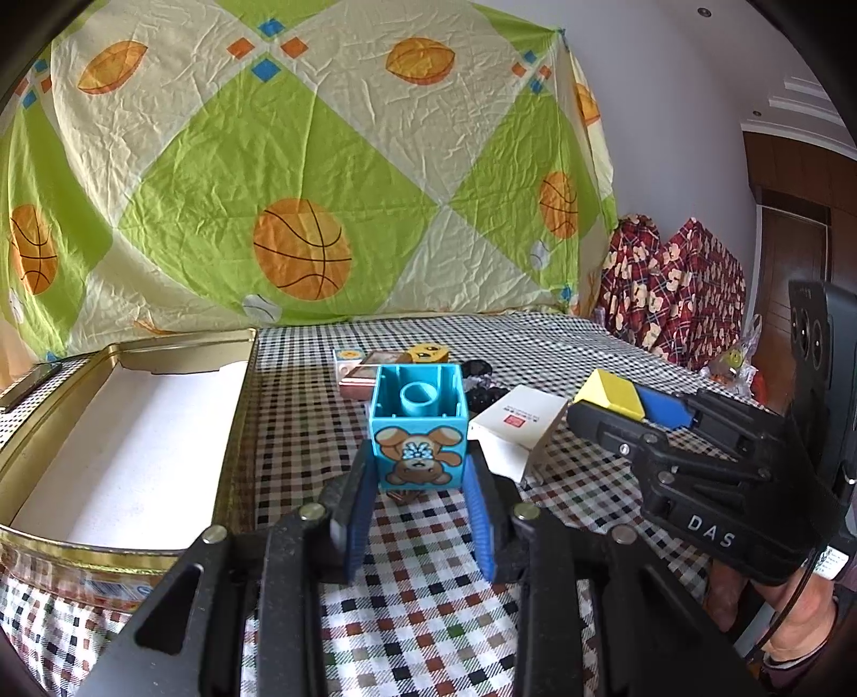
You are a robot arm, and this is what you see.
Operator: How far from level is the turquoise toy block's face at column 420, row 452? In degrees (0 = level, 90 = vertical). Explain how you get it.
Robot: Normal (right, down, forward): (0.03, 0.45, -0.89)
Up: (0.09, -0.94, -0.32)
Result: 82 degrees
